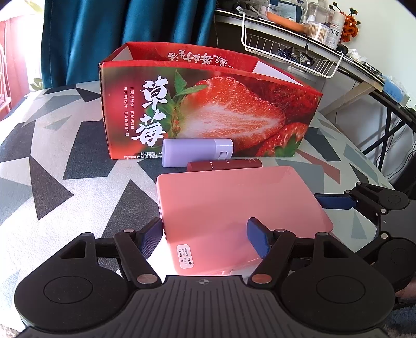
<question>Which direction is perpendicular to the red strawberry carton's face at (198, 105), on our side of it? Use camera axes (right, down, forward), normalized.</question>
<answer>x=0.25, y=0.67, z=-0.70</answer>
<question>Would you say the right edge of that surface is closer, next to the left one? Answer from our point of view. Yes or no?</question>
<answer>No.</answer>
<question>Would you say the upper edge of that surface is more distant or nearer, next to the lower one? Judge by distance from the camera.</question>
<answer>Nearer.</answer>
